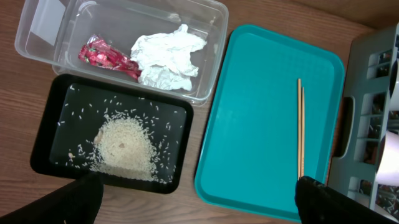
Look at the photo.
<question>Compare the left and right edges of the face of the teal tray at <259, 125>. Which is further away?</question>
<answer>right</answer>
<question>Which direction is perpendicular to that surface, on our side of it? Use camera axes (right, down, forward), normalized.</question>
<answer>(0.16, -0.07, -0.99)</answer>
